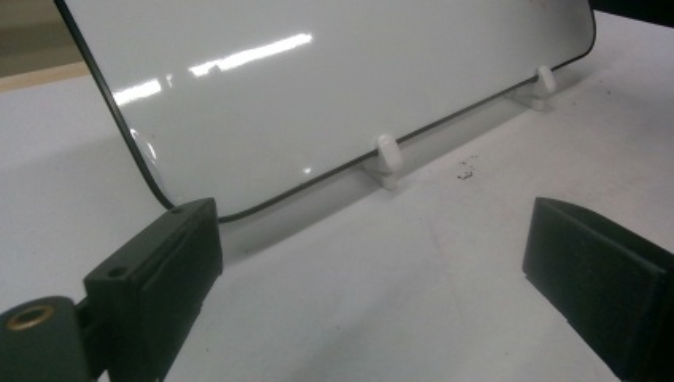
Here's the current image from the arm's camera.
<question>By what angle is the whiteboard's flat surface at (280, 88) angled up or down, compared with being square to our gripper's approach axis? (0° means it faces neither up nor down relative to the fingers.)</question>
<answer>up by 18°</answer>
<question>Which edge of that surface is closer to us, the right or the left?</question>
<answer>the left edge</answer>
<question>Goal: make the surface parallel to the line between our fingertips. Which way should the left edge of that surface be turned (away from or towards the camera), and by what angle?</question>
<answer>turn it away from the camera by 26°</answer>
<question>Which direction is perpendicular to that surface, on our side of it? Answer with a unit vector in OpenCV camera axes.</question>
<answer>[0.44, -0.01, -0.90]</answer>
